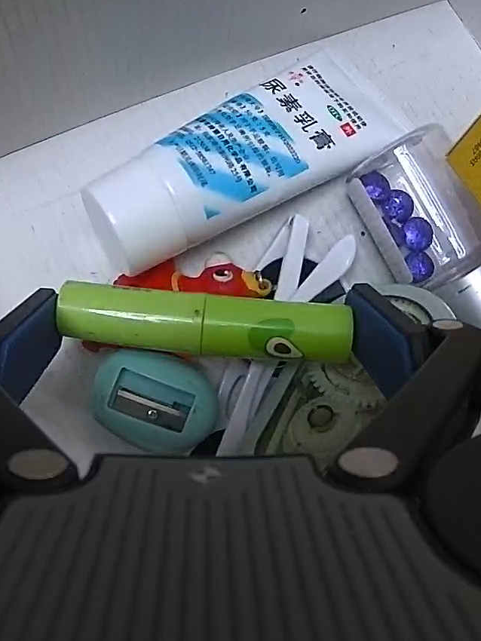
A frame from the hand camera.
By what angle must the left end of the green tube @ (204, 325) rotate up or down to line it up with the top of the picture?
Turn it 5 degrees down

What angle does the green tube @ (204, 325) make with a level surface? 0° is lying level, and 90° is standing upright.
6 degrees

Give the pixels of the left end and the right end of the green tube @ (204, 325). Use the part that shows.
(57, 307) and (352, 334)

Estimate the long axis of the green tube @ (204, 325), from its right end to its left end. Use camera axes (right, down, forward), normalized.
(-1.00, -0.08, -0.04)

